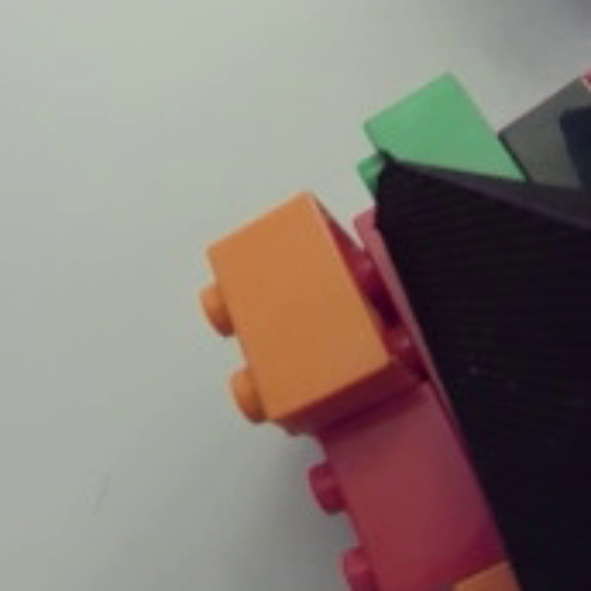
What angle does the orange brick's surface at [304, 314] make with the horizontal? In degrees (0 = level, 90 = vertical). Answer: 4 deg.
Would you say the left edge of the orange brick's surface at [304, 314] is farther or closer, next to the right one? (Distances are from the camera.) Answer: Farther.
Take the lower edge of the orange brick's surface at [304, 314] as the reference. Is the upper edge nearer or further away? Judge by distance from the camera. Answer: Further away.
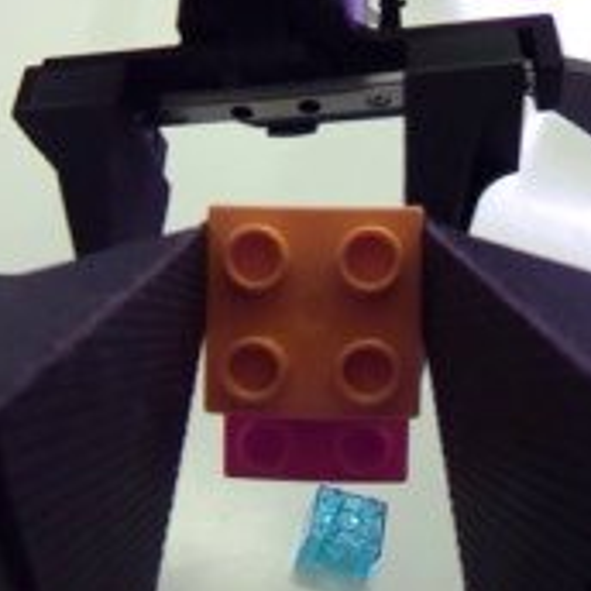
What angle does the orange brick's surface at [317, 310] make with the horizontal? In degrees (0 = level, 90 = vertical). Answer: 60 deg.
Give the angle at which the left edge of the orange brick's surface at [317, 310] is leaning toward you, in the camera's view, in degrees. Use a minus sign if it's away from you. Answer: -5
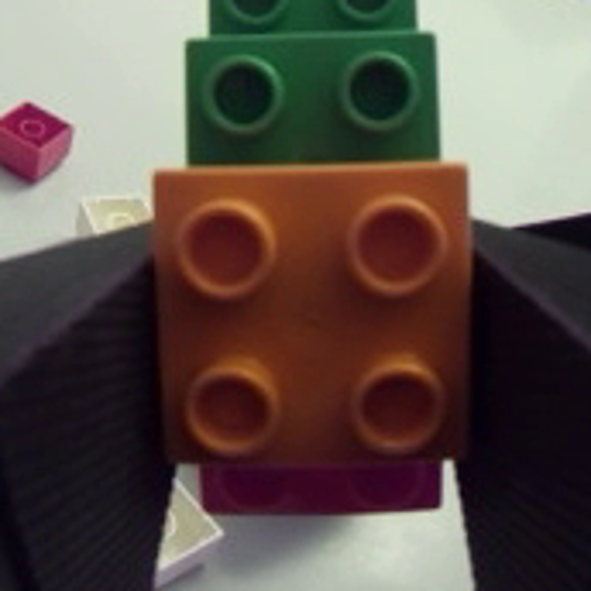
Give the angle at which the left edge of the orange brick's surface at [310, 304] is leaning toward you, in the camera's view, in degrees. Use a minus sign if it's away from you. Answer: -4
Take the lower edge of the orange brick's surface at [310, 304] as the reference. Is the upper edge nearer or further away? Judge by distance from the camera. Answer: Nearer.
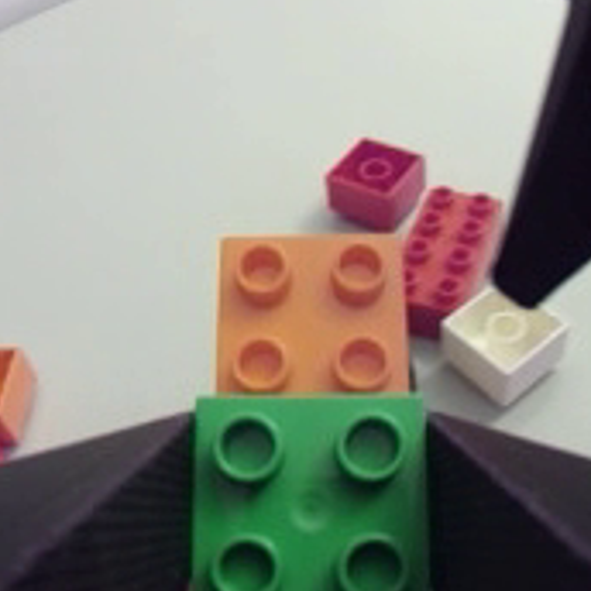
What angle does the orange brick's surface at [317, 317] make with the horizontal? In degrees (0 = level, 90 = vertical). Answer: 16 deg.
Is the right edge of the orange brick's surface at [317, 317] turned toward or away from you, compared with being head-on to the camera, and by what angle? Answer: 2 deg toward.
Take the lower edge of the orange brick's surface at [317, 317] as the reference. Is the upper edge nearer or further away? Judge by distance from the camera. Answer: Further away.
